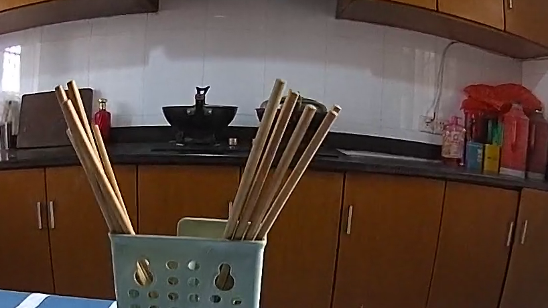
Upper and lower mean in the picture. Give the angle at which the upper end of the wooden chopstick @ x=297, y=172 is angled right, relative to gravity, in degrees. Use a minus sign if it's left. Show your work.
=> Ends: upper x=338, y=105; lower x=257, y=239
Axis, lower to upper (right, down, forward): x=0.44, y=-0.81, z=-0.40
Up: x=0.07, y=-1.00, z=-0.06
Result: 25
